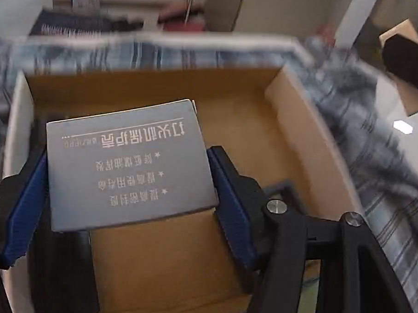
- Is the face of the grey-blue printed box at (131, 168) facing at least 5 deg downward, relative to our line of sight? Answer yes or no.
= No.
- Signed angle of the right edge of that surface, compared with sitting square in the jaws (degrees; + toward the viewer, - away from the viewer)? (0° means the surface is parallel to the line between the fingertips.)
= 3
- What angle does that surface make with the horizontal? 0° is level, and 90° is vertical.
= 14 deg.
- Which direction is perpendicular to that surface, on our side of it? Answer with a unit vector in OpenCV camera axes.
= x=0.21, y=-0.27, z=-0.94
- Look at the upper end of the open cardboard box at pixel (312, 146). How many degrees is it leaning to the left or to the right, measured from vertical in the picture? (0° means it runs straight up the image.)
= To the left by 24 deg.
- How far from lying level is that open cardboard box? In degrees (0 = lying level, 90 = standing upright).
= 3 deg.
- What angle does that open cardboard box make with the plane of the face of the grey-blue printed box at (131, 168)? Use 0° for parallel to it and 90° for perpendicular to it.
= 7 deg.
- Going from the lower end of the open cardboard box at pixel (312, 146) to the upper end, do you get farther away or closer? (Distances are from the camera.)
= Farther away.
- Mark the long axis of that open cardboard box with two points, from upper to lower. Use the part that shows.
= (275, 73) and (340, 222)
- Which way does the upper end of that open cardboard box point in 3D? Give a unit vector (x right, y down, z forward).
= x=-0.28, y=-0.90, z=0.34
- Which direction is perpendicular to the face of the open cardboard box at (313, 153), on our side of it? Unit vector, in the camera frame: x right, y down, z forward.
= x=-0.87, y=0.09, z=-0.49
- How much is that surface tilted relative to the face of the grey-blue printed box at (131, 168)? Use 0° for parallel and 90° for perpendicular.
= 76 deg.
